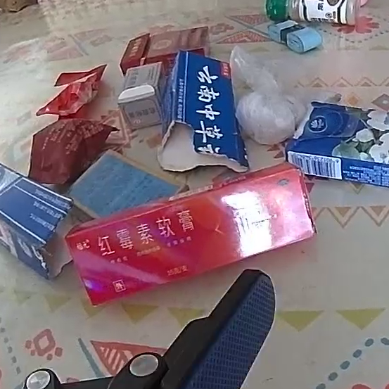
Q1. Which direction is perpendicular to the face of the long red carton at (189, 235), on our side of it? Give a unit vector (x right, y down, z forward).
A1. [-0.02, 0.19, -0.98]

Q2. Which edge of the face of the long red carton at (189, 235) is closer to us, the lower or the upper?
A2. The upper edge

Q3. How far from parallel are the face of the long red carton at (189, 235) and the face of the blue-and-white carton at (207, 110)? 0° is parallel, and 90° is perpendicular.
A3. 42 degrees

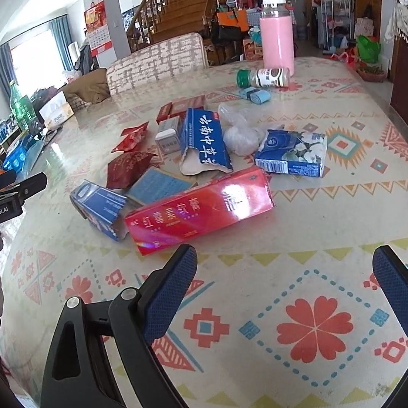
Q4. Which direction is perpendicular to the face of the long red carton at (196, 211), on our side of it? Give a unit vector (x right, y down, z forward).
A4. [-0.03, 0.27, -0.96]

